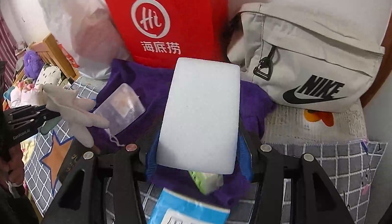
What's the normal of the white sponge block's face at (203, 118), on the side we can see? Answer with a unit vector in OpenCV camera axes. (-0.01, -0.25, -0.97)
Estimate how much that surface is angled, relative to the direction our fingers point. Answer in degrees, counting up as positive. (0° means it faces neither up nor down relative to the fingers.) 41
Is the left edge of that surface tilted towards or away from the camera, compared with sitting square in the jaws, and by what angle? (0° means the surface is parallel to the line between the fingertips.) 0 degrees
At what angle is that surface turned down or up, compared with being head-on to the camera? 12 degrees up
